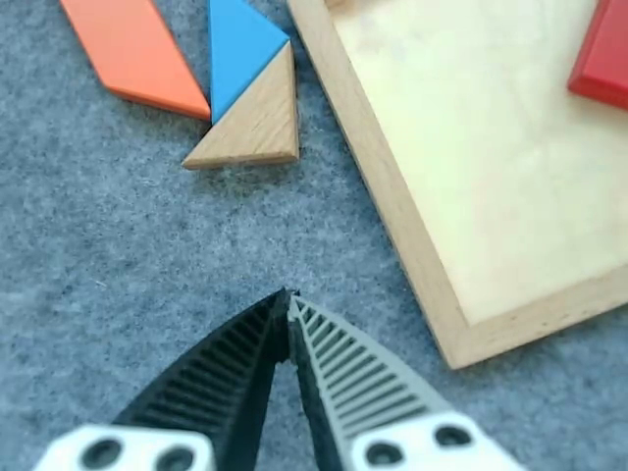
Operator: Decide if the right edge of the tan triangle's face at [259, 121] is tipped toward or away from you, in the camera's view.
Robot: toward me
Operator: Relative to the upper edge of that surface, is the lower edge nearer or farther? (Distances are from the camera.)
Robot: nearer
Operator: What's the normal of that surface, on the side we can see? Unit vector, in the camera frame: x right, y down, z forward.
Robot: [-0.12, -0.11, -0.99]
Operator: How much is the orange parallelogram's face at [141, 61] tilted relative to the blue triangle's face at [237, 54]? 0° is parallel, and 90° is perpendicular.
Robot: 1°
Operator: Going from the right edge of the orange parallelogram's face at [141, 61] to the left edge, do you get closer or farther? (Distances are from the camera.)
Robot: farther
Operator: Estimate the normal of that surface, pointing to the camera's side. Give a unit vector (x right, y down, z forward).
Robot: [-0.08, -0.07, -0.99]
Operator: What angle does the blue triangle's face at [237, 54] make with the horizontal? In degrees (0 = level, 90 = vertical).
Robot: 2°
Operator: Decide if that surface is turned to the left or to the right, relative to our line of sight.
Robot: to the left
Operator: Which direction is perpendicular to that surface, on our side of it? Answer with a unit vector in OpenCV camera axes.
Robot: [-0.09, -0.06, -0.99]
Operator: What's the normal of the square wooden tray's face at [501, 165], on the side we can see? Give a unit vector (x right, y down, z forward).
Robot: [-0.11, -0.07, -0.99]
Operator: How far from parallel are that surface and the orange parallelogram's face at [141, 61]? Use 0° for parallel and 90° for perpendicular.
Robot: 2°
